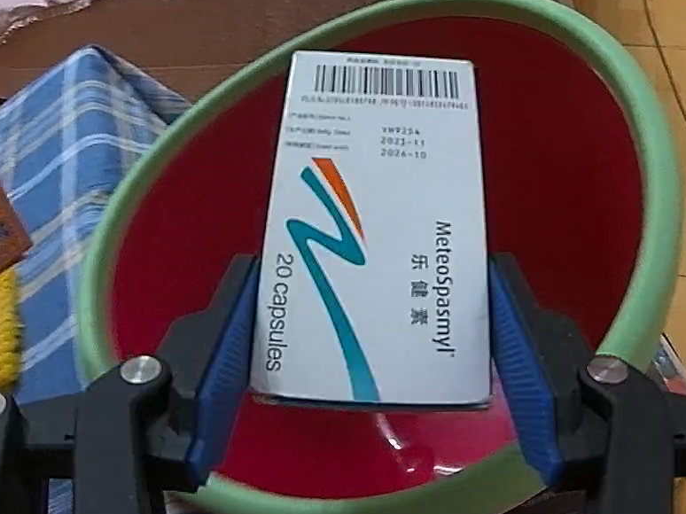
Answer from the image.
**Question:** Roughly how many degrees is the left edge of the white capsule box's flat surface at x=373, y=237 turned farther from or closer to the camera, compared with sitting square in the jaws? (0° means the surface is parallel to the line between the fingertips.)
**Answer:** closer to the camera by 3 deg

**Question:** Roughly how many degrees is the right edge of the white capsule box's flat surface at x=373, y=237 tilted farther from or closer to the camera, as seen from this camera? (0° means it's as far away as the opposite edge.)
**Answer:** farther from the camera by 4 deg

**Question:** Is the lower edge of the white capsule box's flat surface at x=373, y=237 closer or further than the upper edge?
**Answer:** closer

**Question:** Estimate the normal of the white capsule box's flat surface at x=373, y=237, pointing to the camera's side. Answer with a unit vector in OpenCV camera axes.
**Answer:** x=0.01, y=-0.33, z=-0.95

